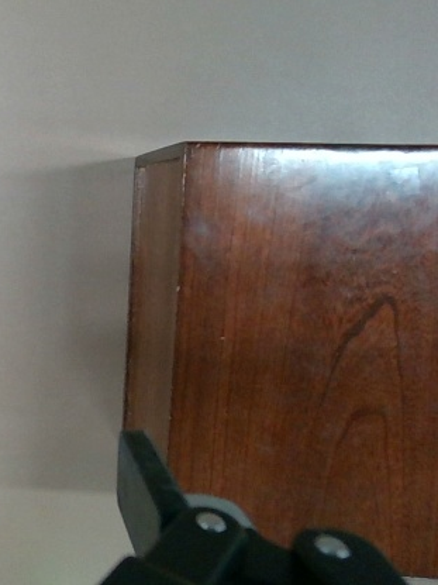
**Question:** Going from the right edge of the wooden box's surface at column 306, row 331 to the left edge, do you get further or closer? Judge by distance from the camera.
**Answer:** closer

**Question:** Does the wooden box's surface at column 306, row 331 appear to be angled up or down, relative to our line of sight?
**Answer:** down

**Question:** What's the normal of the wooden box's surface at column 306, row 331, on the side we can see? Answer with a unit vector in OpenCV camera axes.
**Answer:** (0.31, 0.18, -0.93)

